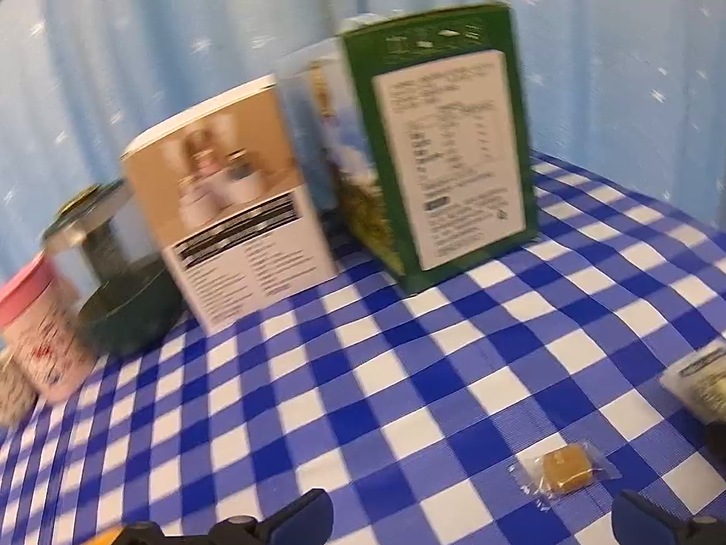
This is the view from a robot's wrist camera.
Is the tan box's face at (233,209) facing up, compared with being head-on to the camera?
Nope.

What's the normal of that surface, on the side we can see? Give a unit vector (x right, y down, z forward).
[0.19, 0.42, -0.89]

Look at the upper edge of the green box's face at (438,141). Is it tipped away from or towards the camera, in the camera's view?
Towards.

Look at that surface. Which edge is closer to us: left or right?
Left.

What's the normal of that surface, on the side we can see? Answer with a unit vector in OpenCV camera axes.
[0.32, 0.39, -0.86]

